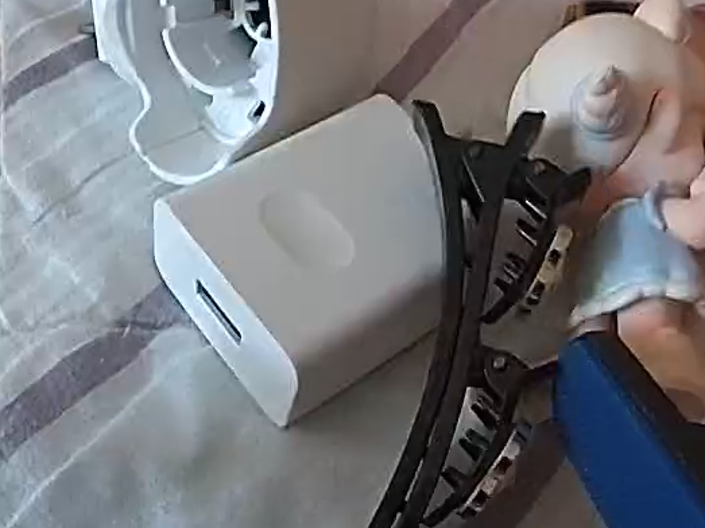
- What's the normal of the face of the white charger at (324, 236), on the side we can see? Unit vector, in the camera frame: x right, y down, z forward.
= [0.15, -0.56, -0.81]
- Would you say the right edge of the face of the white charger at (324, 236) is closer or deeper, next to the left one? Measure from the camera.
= Deeper
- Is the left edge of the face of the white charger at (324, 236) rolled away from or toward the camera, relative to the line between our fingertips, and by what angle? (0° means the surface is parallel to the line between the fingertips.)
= 1° toward the camera
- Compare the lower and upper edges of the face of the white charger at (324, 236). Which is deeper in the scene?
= The upper edge
